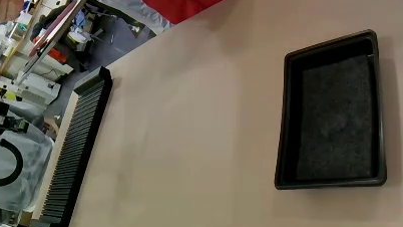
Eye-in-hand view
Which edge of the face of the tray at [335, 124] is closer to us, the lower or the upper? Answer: the lower edge
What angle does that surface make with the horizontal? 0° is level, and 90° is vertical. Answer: 1 degree
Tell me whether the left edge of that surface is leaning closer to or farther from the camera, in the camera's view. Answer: farther from the camera
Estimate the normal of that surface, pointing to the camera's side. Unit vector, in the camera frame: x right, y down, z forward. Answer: (-0.70, -0.44, -0.56)
